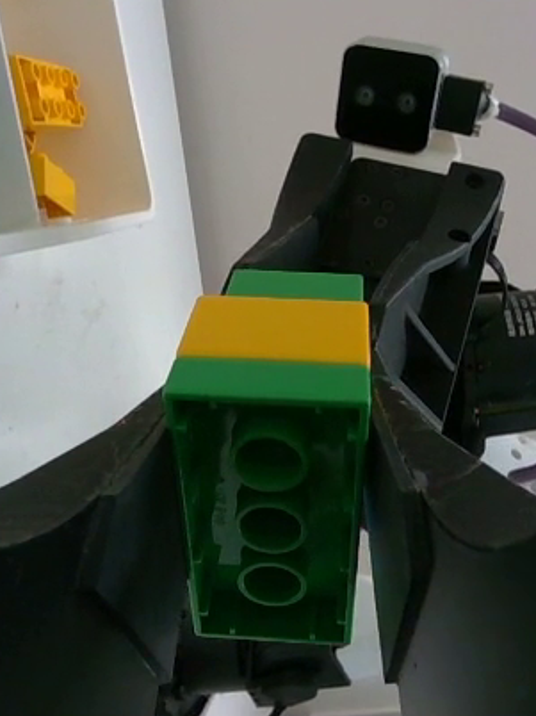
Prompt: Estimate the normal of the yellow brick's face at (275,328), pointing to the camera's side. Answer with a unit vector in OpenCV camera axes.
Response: x=0.01, y=-0.81, z=-0.59

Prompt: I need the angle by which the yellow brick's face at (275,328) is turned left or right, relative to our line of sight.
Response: right by 1°

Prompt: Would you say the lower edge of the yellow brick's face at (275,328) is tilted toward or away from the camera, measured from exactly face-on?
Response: toward the camera

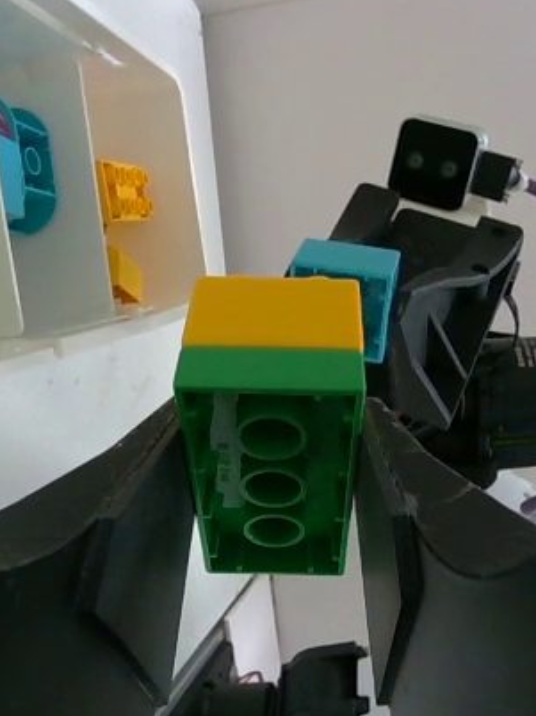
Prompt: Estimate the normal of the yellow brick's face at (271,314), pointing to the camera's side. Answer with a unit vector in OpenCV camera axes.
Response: x=-0.03, y=-0.70, z=-0.71

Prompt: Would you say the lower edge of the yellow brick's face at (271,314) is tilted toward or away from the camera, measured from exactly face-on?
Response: toward the camera

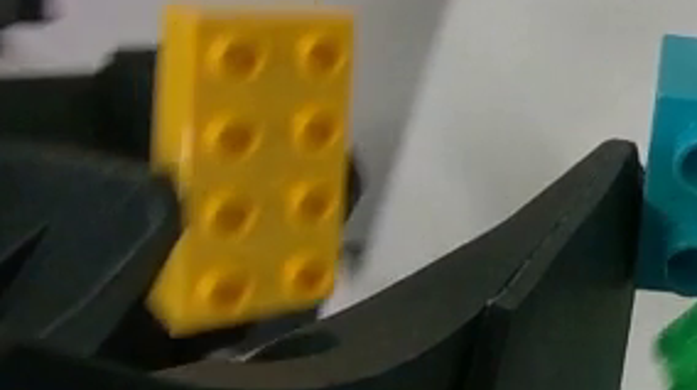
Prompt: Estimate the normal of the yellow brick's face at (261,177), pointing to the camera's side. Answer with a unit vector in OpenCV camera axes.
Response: x=0.30, y=0.31, z=-0.90

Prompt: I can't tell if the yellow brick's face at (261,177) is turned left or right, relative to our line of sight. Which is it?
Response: right

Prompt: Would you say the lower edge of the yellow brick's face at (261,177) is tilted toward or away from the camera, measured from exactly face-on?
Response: away from the camera

